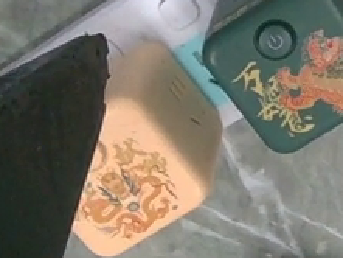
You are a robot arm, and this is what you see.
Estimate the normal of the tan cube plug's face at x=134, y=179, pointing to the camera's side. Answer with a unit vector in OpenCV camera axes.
x=-0.15, y=0.48, z=-0.87
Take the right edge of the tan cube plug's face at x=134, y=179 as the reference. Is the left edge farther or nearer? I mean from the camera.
farther
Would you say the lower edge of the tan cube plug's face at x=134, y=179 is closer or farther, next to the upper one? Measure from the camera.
farther
